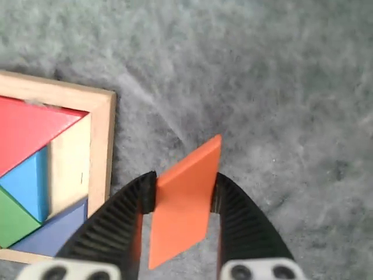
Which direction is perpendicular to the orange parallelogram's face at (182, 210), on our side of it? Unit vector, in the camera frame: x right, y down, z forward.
[0.10, 0.49, -0.86]
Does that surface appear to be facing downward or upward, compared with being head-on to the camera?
Downward
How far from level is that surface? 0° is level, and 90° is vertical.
11°
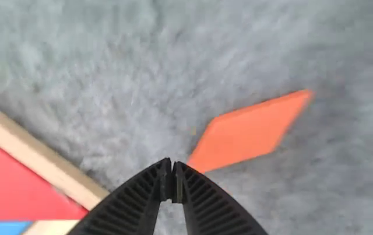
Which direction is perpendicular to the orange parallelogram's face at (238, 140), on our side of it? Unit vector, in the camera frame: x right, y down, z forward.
[0.08, 0.31, -0.95]
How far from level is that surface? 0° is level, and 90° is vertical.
0°
